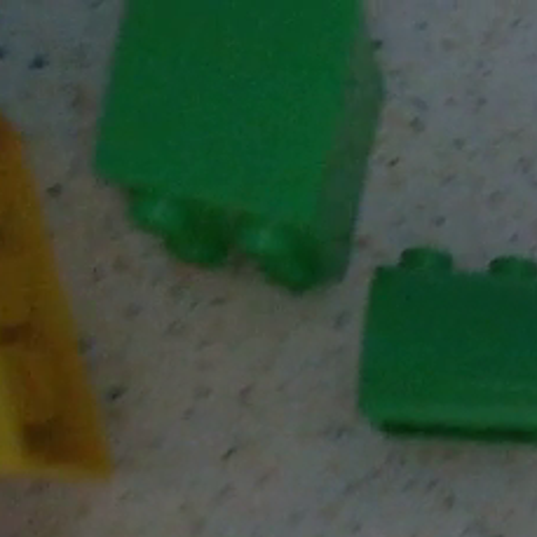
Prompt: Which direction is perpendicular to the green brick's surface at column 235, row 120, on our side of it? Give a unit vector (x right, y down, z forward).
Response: [-0.21, -0.24, -0.95]

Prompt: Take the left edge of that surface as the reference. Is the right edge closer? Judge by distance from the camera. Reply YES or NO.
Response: YES

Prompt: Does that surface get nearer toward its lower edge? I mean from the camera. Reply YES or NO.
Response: YES

